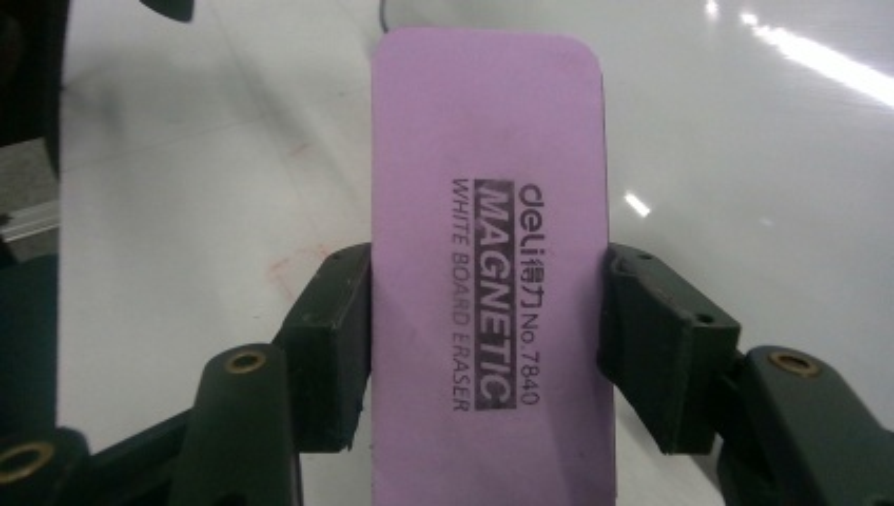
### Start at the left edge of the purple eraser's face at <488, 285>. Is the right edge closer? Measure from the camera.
nope

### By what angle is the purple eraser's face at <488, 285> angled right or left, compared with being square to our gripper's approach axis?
6 degrees right

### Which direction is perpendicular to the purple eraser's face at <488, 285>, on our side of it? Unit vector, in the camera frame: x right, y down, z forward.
x=0.10, y=-0.06, z=-0.99

